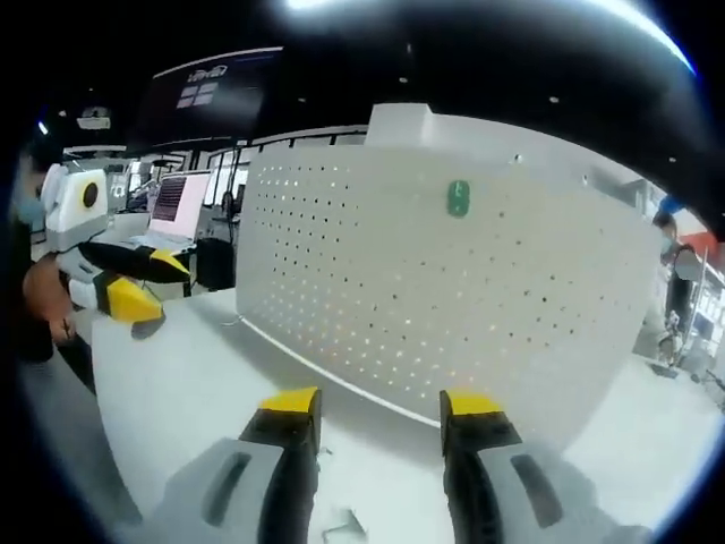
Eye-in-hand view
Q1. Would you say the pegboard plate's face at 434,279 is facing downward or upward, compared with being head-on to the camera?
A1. downward

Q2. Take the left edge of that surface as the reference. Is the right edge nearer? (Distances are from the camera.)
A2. yes

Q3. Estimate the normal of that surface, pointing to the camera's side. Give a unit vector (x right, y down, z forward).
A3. x=-0.49, y=0.12, z=-0.86

